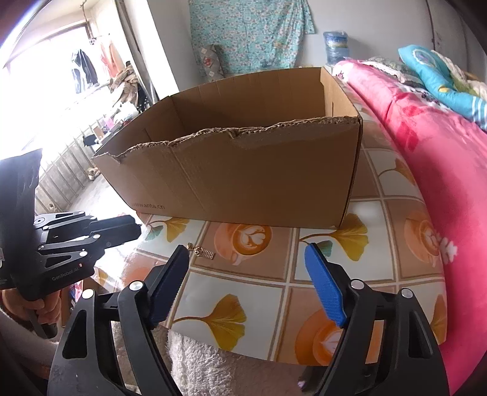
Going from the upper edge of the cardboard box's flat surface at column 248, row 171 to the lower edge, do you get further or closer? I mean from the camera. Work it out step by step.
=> Normal (right, down, forward): [-0.25, 0.75, -0.61]
Result: Further.
